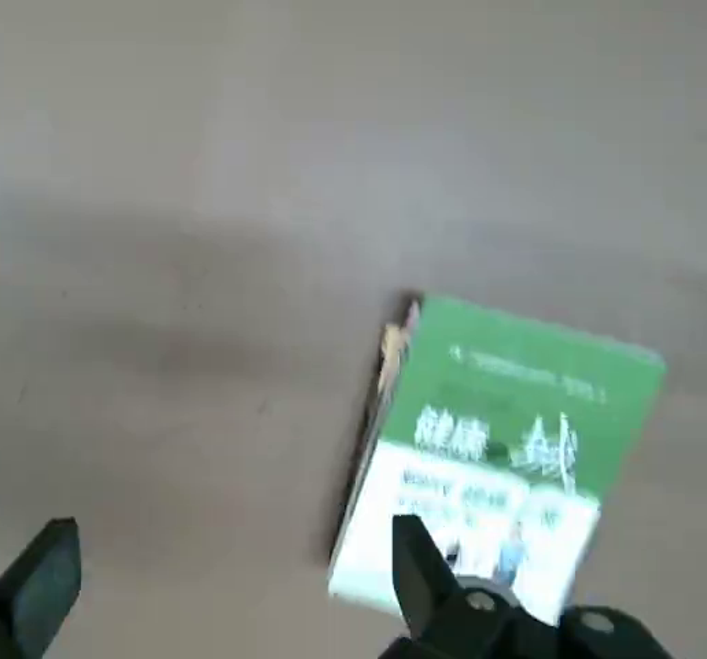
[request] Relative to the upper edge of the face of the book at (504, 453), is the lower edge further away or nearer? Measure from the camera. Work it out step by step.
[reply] Normal (right, down, forward): [0.08, 0.18, -0.98]
Result: Further away
